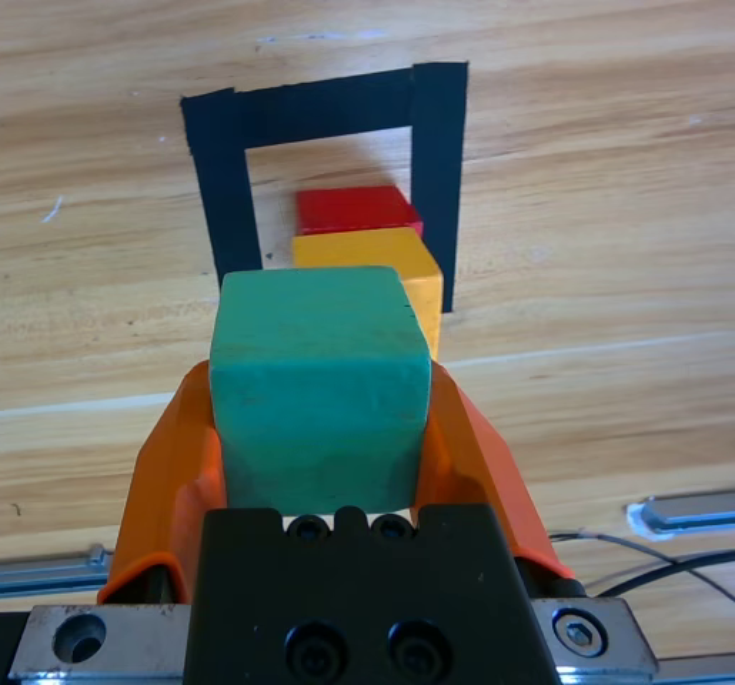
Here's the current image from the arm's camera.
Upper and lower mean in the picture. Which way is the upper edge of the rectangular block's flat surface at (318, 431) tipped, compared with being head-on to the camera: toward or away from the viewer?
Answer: Toward.
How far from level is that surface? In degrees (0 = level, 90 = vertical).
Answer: 3°.
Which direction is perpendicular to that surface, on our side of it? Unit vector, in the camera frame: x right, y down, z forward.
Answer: (0.14, 0.51, -0.85)
